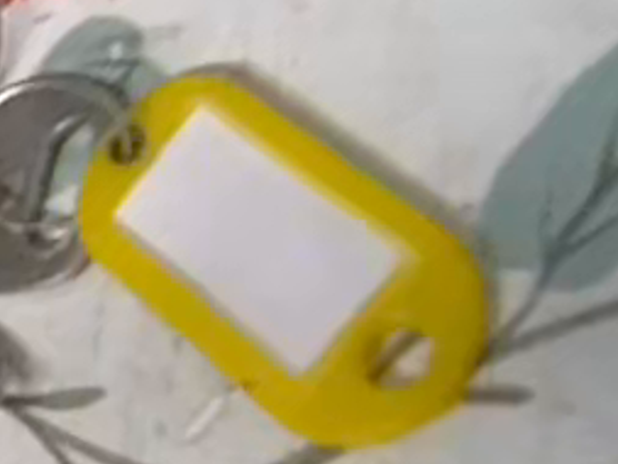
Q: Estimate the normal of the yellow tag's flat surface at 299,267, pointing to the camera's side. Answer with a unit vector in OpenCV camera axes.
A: (-0.45, -0.31, -0.84)
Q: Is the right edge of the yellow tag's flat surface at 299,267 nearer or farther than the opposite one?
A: nearer
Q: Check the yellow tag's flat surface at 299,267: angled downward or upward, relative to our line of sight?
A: up
